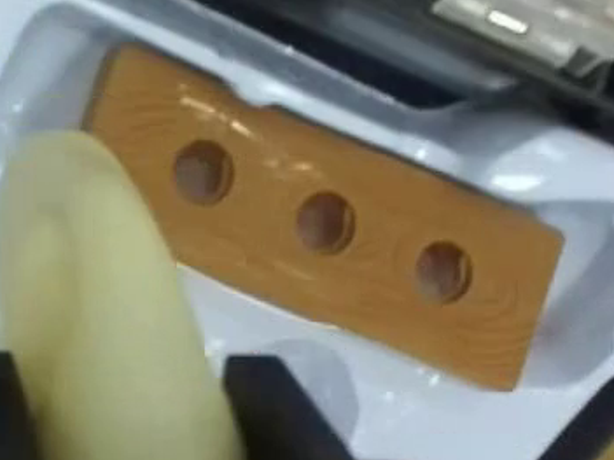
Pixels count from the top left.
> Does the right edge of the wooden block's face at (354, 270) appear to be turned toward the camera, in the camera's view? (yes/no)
no
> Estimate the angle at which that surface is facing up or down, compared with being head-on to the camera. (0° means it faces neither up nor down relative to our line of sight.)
down by 14°
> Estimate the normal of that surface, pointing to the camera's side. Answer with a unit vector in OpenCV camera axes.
x=0.41, y=0.20, z=-0.89
